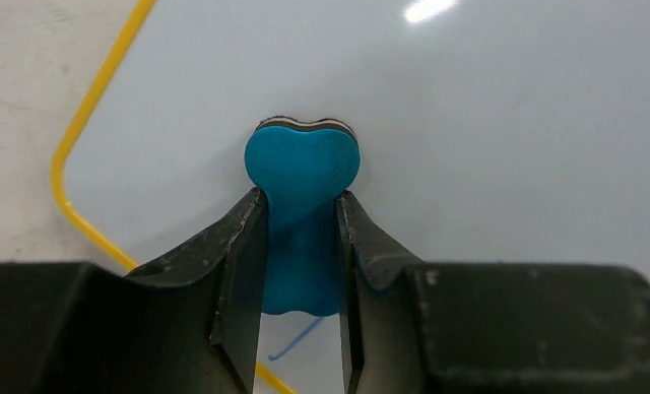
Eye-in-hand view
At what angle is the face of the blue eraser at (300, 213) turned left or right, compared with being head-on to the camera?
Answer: left by 6°
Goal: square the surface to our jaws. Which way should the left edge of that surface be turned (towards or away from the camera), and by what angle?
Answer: turn it towards the camera by 2°
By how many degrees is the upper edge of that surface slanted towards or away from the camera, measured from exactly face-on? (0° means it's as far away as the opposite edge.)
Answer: towards by 19°
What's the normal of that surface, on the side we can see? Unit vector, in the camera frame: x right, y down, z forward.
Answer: x=-0.03, y=0.29, z=-0.96
